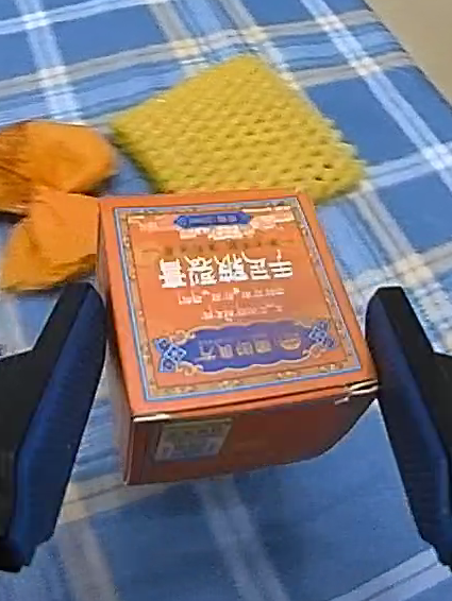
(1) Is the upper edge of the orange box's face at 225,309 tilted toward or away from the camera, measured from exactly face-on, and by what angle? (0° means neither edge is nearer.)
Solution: 28° away from the camera
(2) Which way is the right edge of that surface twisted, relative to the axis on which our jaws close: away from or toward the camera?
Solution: away from the camera
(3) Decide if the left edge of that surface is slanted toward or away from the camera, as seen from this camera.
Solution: toward the camera
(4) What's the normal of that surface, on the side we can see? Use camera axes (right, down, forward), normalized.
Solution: [0.14, -0.48, -0.86]
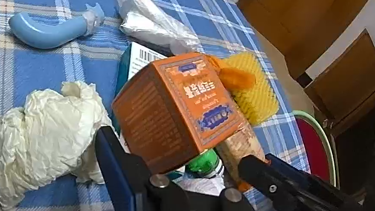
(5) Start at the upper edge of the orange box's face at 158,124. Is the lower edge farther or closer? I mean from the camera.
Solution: farther
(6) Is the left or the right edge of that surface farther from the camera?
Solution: the left edge
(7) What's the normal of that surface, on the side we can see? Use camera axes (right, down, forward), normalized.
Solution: [-0.56, 0.23, -0.79]
